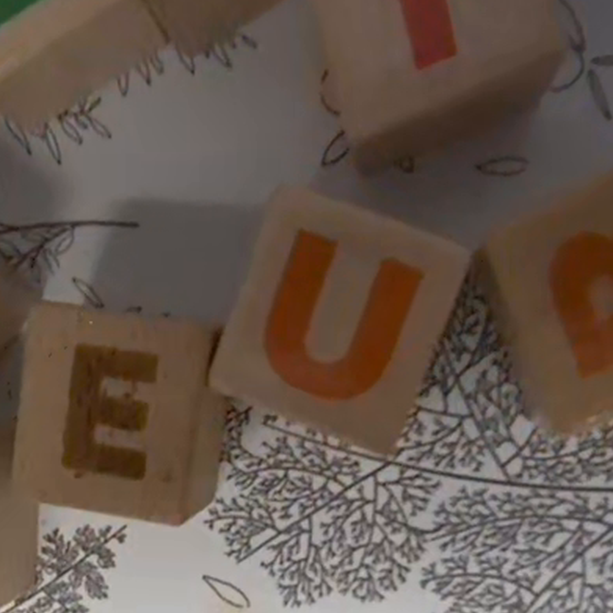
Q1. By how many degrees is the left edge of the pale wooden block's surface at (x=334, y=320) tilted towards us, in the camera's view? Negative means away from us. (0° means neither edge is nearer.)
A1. -3

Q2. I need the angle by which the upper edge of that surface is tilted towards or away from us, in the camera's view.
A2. away from us by 1°

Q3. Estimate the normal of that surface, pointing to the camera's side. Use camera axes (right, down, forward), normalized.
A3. x=-0.08, y=-0.03, z=-1.00

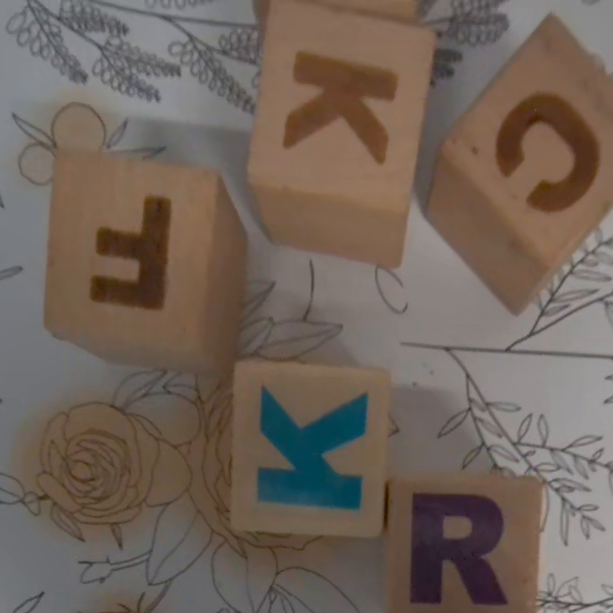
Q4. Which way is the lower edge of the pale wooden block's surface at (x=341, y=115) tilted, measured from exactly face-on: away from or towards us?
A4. towards us

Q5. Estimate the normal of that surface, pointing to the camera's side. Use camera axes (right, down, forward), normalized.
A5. x=-0.07, y=-0.26, z=-0.96

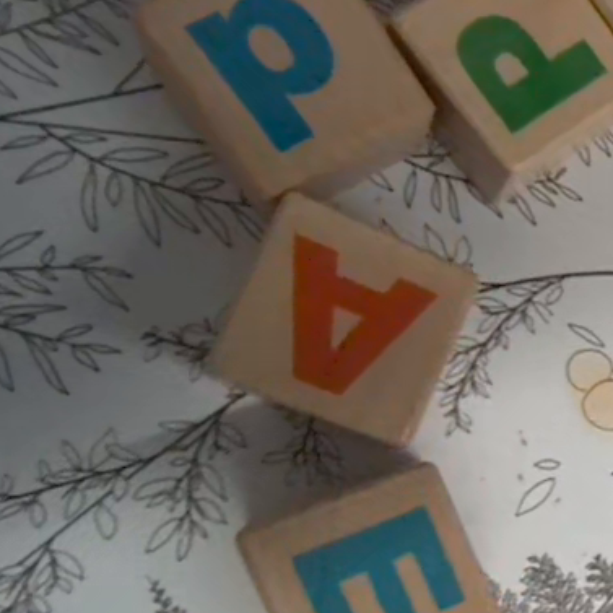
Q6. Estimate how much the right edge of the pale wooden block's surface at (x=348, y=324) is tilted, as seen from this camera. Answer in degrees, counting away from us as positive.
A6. -1

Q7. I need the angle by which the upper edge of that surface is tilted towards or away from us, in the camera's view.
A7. away from us by 4°

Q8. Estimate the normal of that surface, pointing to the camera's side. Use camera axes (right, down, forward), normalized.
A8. x=-0.04, y=-0.08, z=-1.00

